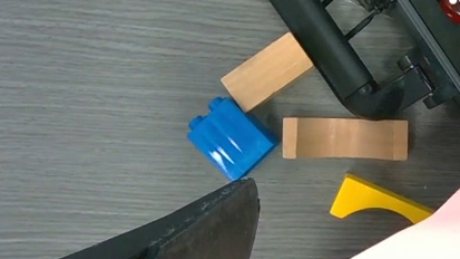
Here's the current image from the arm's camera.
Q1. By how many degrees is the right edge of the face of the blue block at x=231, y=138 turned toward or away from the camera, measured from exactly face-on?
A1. toward by 13°

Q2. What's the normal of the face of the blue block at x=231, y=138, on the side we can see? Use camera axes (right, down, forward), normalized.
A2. [-0.23, -0.05, -0.97]

